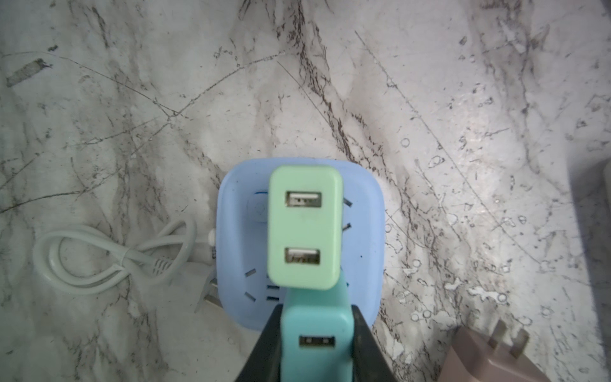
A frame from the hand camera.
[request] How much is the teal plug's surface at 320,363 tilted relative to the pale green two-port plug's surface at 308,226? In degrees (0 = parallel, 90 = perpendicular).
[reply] 5°
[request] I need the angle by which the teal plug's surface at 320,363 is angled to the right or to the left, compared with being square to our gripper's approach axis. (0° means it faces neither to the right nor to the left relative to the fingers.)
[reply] to the left by 3°
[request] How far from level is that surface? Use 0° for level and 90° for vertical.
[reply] 5°
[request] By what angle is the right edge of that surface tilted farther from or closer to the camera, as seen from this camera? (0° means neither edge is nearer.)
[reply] closer to the camera by 1°
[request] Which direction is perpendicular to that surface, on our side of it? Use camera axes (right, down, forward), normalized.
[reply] x=-0.07, y=0.06, z=-1.00
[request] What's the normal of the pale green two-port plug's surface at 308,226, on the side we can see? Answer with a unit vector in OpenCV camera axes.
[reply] x=-0.17, y=0.05, z=-0.98
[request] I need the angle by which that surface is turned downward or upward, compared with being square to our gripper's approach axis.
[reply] upward by 23°
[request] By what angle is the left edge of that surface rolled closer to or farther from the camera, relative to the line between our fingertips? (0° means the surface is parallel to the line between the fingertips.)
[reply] farther from the camera by 8°
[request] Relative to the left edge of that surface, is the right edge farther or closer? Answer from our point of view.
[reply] closer
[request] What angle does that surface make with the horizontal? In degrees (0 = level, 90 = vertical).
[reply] 0°
